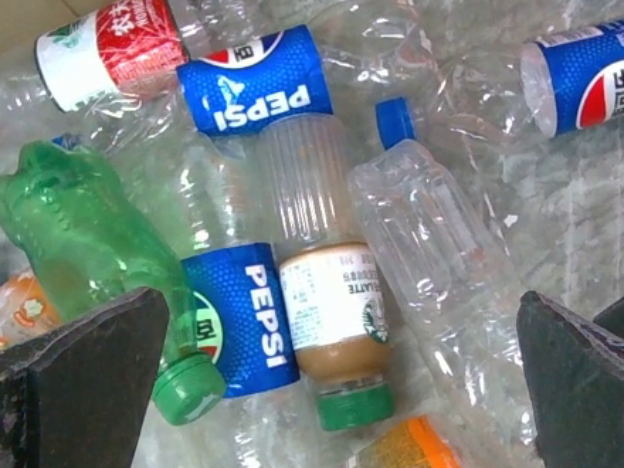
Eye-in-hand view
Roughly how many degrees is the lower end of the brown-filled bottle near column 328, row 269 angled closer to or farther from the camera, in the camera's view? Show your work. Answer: Ends: lower column 359, row 426; upper column 299, row 116
Axis, upper to lower (right, down, forward): x=0.18, y=0.96, z=-0.21
Result: 9 degrees closer
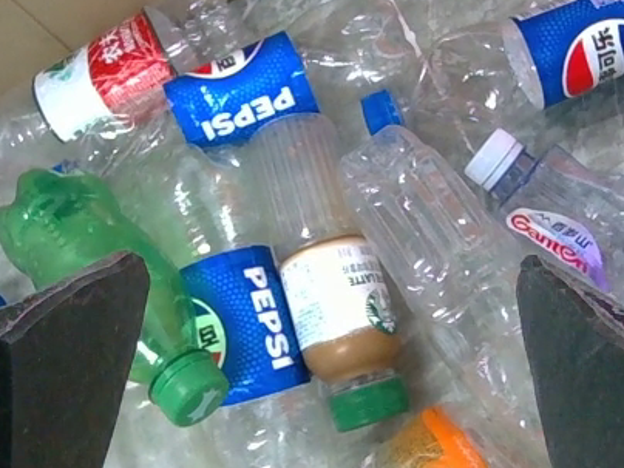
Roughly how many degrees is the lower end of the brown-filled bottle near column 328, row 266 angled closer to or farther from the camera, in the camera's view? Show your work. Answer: Ends: lower column 381, row 419; upper column 278, row 118
Axis, upper to lower (right, down, forward): x=0.31, y=0.91, z=-0.26
Result: 13 degrees closer
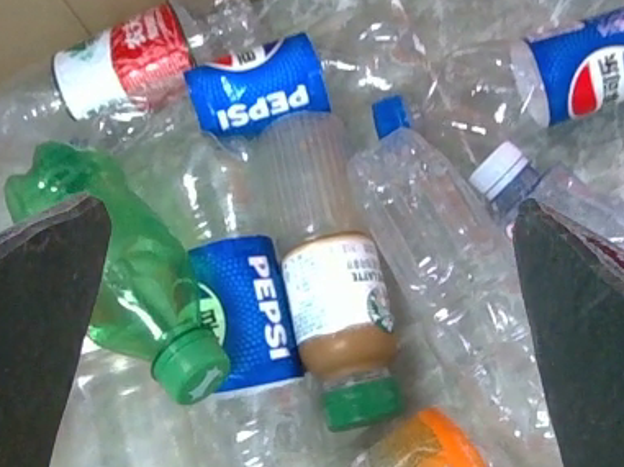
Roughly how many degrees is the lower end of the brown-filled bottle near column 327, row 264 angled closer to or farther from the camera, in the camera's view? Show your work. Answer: Ends: lower column 366, row 425; upper column 290, row 114
Axis, upper to lower (right, down, forward): x=0.23, y=0.93, z=-0.29
Result: 15 degrees closer
